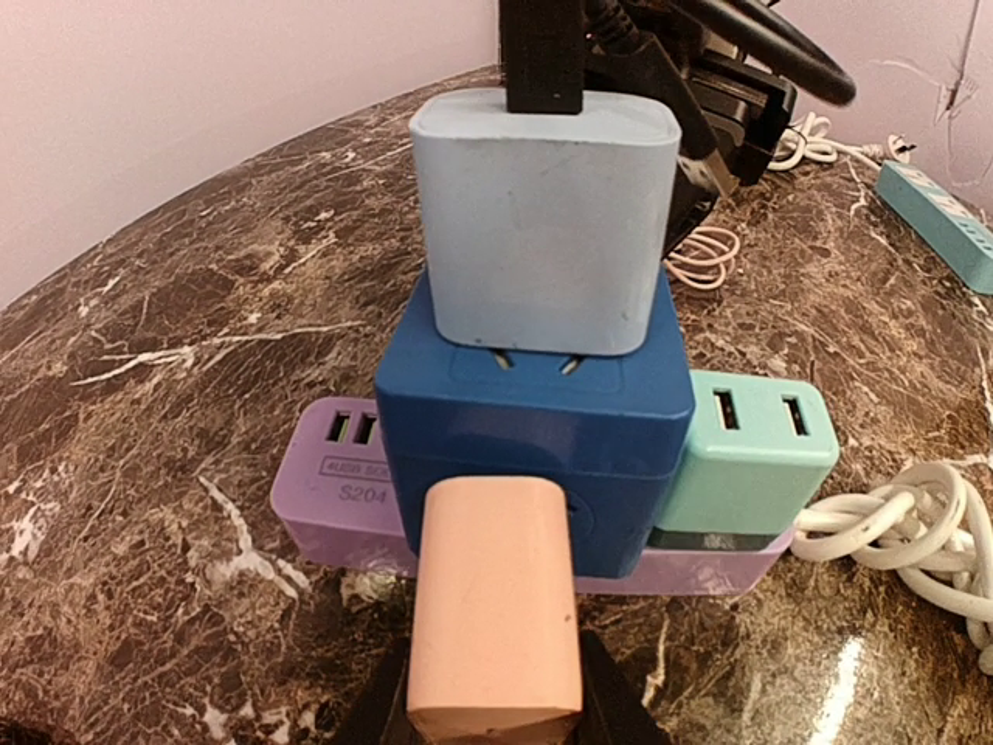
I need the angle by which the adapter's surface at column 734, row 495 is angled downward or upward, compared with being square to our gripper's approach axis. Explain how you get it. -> Normal (right, down, forward): x=-0.13, y=0.62, z=-0.78
Fingers: x=-0.02, y=-0.40, z=0.92
Result: 15 degrees down.
